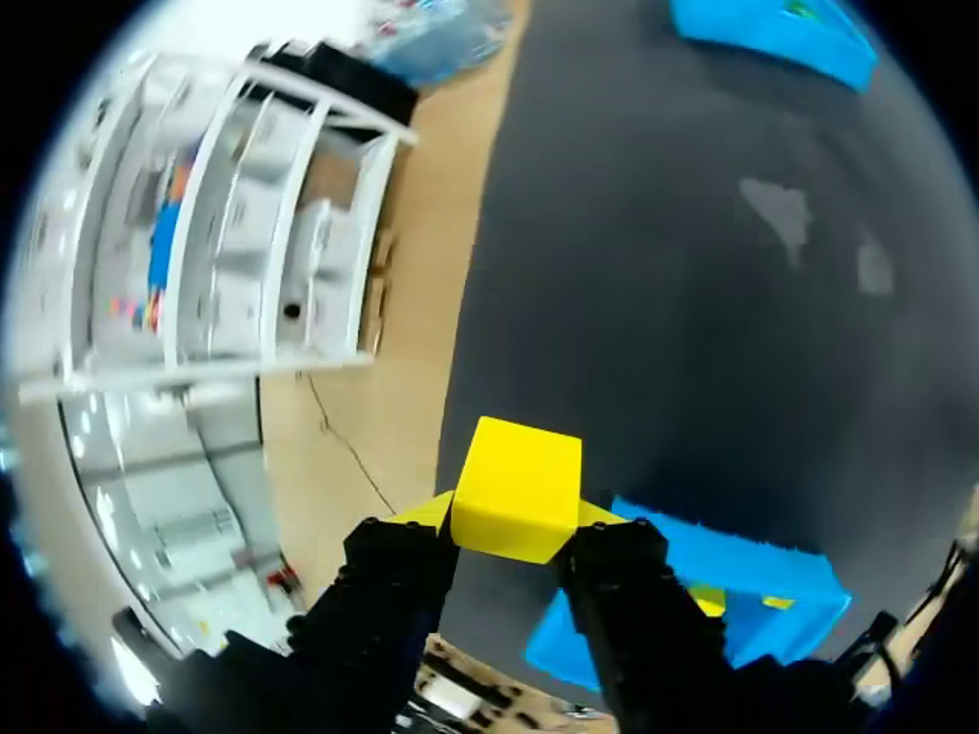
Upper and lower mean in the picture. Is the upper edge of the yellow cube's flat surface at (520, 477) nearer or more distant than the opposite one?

more distant

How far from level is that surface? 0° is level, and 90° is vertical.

68°

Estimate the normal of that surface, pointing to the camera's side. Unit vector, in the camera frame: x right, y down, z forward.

[0.08, -0.84, -0.54]

